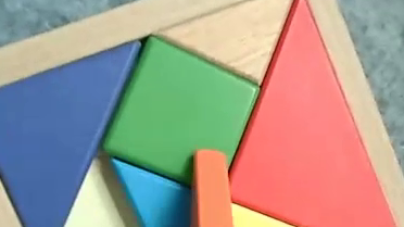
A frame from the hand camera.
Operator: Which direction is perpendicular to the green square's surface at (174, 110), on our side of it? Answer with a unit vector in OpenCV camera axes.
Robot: [0.18, -0.15, -0.97]
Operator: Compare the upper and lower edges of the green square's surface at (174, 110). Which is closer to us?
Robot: lower
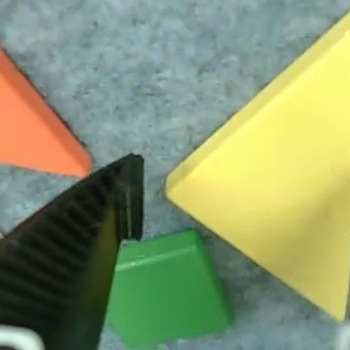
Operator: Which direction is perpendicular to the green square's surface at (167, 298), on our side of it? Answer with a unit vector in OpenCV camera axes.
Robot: [-0.05, 0.61, -0.79]
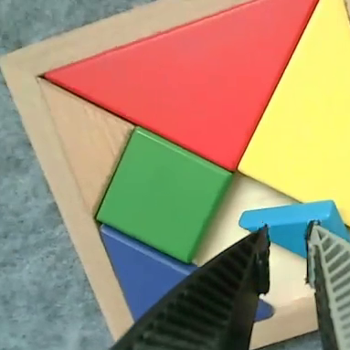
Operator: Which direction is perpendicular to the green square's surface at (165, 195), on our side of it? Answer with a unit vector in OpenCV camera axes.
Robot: [-0.30, 0.14, -0.94]
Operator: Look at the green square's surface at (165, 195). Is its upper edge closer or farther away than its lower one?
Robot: closer
